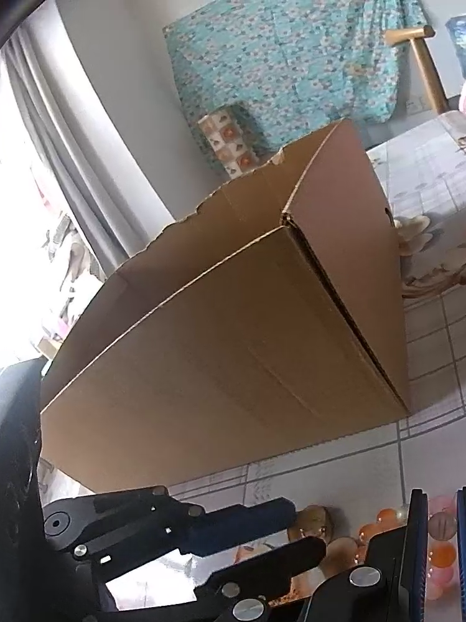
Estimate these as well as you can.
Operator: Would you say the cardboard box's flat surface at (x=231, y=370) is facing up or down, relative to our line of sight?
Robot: Down.
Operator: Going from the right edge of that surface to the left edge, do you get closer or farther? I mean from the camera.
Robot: Farther.
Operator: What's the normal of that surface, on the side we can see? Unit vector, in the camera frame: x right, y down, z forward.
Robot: (-0.23, 0.64, -0.74)
